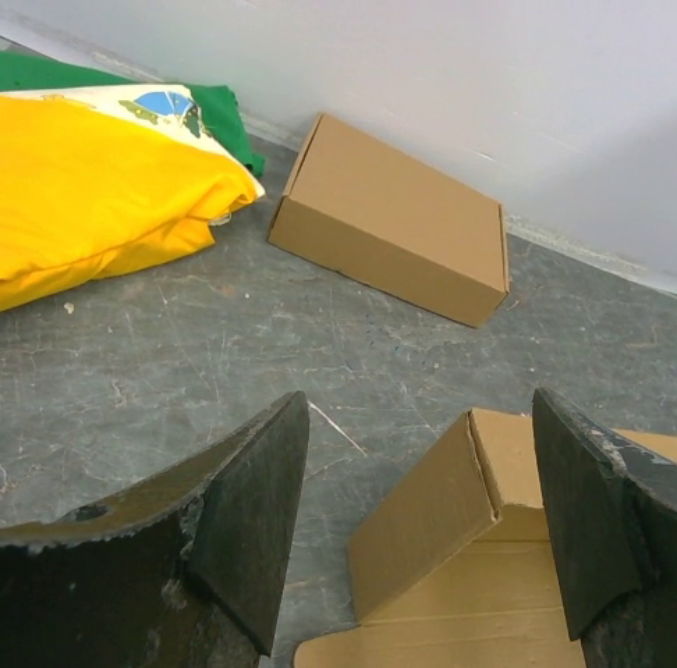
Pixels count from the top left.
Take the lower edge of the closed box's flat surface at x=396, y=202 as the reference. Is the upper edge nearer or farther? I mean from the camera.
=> Farther
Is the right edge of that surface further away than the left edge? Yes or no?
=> Yes
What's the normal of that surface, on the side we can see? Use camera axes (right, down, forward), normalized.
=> x=0.35, y=-0.58, z=-0.73
